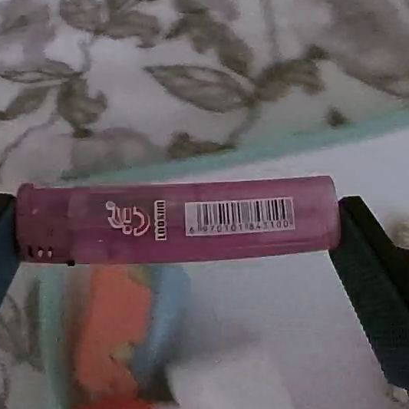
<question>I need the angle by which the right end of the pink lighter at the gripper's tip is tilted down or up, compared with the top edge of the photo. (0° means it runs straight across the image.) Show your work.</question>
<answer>Ends: right column 339, row 212; left column 14, row 224
Result: Up by 2°.</answer>
